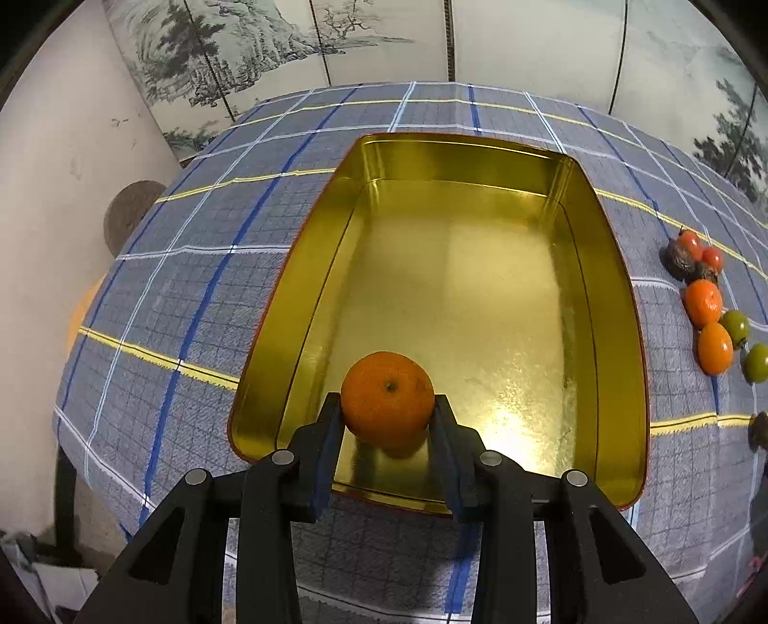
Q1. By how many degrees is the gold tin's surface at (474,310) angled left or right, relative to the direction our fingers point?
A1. Left by 10°.

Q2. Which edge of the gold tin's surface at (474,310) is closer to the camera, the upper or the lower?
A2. Lower.

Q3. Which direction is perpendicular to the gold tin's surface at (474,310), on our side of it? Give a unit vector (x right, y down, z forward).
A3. (-0.11, -0.50, -0.86)

